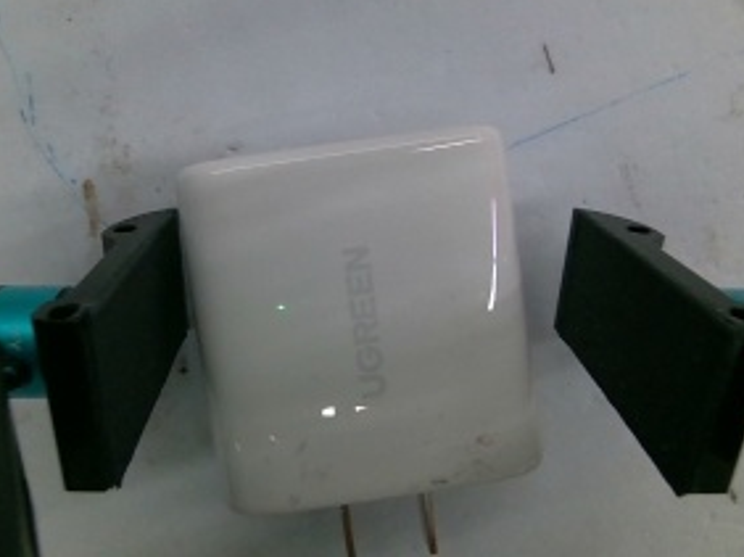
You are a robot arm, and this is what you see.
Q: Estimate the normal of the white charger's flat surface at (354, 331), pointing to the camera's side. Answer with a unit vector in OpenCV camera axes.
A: x=0.10, y=0.08, z=-0.99
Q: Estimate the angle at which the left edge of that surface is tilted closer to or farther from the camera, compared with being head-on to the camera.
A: 4 deg closer.
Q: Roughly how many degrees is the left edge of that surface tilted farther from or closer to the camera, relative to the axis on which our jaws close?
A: 1 deg closer.
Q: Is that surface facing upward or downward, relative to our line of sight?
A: Down.
